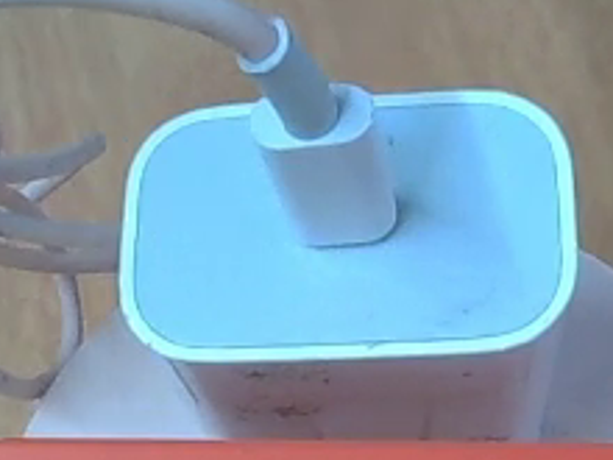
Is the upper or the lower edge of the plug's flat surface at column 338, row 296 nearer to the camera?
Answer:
Lower
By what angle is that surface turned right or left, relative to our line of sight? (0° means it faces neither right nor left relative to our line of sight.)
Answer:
Left by 5 degrees
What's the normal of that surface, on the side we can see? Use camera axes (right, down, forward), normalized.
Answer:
x=-0.11, y=-0.49, z=-0.86
